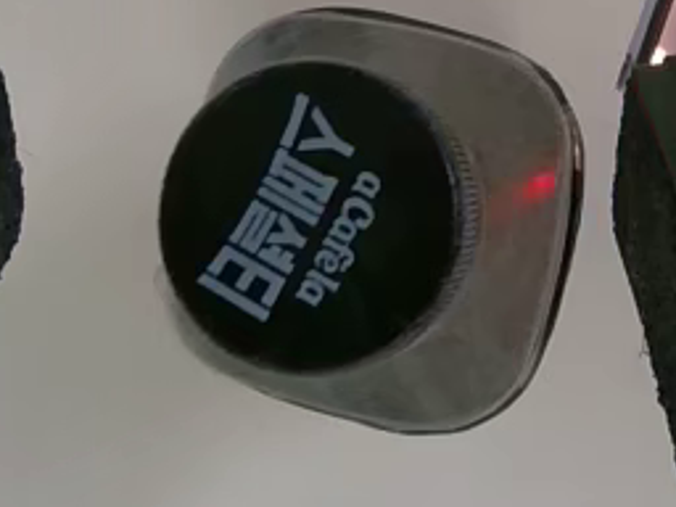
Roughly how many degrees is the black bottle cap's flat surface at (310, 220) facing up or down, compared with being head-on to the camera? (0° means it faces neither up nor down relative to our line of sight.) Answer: down by 1 degree
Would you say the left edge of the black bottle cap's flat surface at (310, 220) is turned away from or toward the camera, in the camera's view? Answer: away from the camera
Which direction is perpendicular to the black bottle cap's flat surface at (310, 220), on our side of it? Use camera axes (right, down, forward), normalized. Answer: x=-0.19, y=0.05, z=-0.98
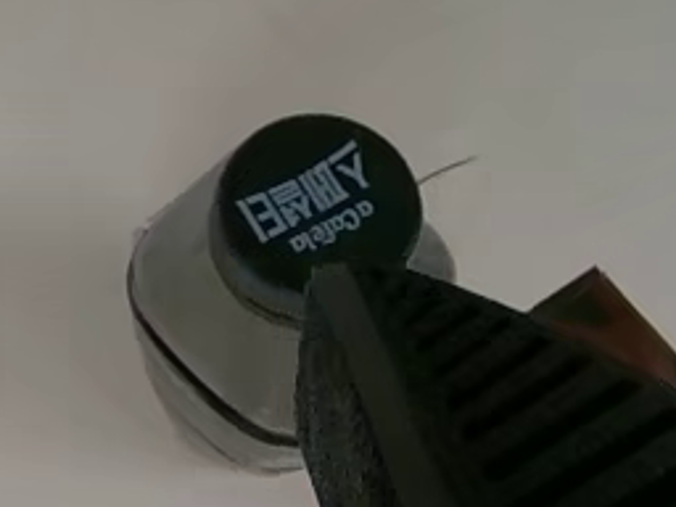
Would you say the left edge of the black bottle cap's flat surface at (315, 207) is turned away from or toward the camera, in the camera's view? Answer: toward the camera
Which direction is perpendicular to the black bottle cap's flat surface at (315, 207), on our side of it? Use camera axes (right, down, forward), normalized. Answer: x=0.15, y=-0.32, z=-0.94
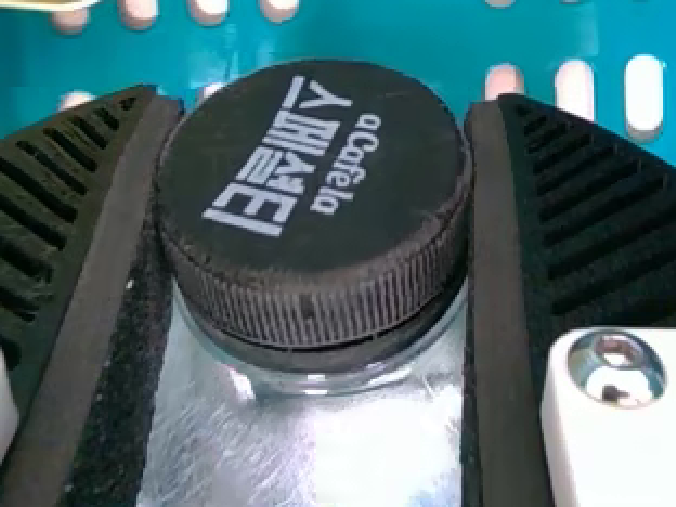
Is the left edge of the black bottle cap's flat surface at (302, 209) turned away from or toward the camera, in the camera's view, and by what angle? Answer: away from the camera by 7 degrees
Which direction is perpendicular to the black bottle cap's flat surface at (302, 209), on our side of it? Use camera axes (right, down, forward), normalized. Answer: x=-0.07, y=-0.59, z=-0.81
